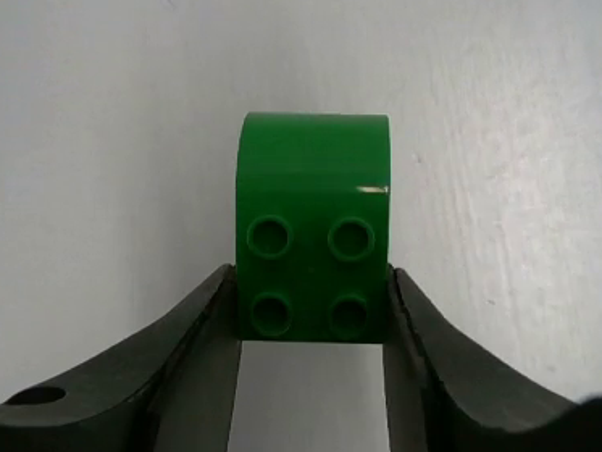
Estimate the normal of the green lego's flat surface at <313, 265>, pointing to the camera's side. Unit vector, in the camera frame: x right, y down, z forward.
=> [-0.08, 0.18, -0.98]
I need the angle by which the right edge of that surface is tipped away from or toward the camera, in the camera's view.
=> 4° toward
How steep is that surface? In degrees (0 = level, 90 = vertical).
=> 10°
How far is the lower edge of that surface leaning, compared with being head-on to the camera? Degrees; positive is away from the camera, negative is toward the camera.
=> 14
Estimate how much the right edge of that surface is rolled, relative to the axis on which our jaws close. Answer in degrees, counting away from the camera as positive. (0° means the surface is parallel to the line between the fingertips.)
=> -1
